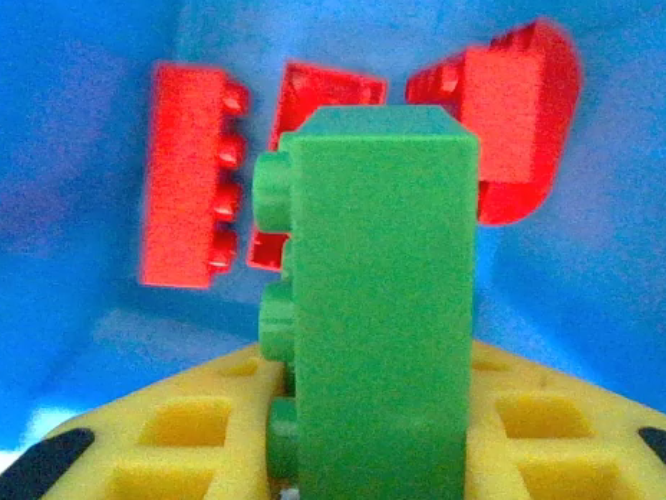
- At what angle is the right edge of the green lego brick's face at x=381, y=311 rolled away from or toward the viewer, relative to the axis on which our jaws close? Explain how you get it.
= Normal (right, down, forward): [-0.08, 0.32, -0.94]
Line between the fingertips: [1.00, -0.01, -0.05]
Result: 2 degrees toward
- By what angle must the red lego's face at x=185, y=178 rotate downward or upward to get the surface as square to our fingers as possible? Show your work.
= Normal (right, down, forward): [0.06, 0.22, -0.97]
Fingers: [0.04, -0.57, 0.82]
Result: Turn it 22 degrees down
